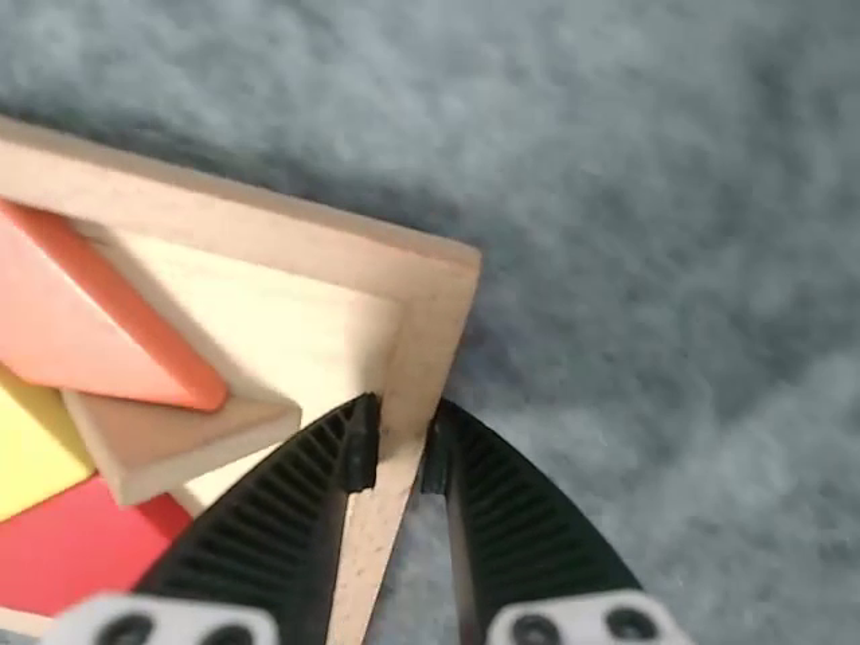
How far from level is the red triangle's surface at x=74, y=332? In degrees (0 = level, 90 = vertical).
5 degrees

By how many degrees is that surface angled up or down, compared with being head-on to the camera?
34 degrees down

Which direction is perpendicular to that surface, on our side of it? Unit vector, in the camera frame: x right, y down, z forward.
[0.04, 0.50, -0.86]

